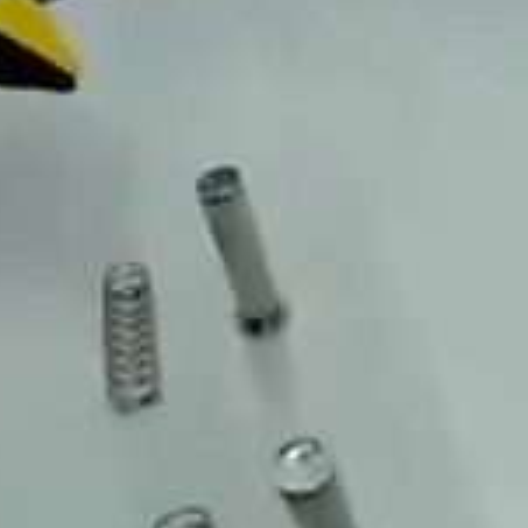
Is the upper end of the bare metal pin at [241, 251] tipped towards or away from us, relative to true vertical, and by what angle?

3 degrees towards

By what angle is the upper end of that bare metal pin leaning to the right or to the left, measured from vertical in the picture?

18 degrees left

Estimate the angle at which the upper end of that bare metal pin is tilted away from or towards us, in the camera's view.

45 degrees towards

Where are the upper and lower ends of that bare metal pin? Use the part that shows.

[214, 168] and [269, 334]

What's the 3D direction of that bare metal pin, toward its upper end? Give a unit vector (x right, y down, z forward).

(-0.21, -0.66, -0.72)

